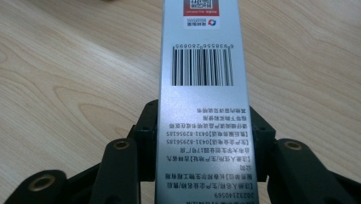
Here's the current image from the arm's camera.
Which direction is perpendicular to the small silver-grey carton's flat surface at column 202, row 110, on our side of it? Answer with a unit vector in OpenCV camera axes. [-0.02, -0.25, -0.97]
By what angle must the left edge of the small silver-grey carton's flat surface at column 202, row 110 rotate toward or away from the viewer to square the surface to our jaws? Turn it 2 degrees toward the viewer.
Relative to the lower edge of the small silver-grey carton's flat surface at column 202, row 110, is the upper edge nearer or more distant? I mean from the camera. More distant.
